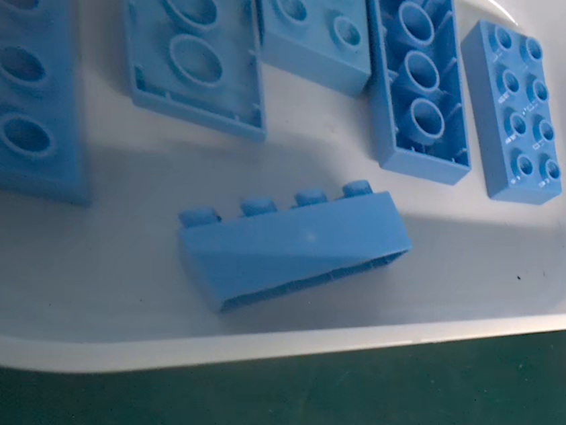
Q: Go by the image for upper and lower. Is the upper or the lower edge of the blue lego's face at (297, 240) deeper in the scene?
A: Upper.
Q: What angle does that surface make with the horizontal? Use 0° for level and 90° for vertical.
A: 2°.
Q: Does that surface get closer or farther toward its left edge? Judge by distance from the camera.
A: Closer.
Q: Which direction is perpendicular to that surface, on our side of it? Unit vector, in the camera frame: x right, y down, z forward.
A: (0.17, -0.24, -0.96)
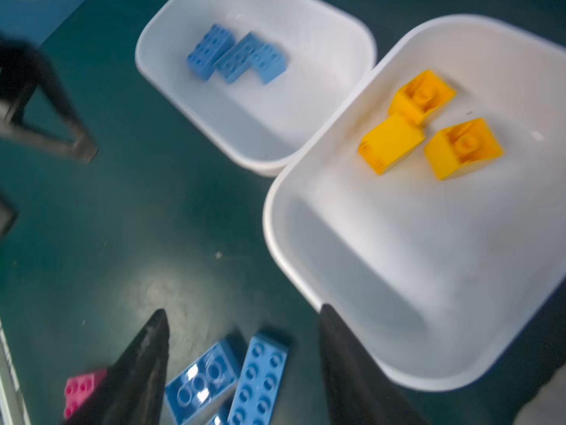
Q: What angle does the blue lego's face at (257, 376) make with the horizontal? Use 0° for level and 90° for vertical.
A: 2°.
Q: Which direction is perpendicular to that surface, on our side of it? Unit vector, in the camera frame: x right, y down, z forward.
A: (-0.09, -0.15, -0.98)
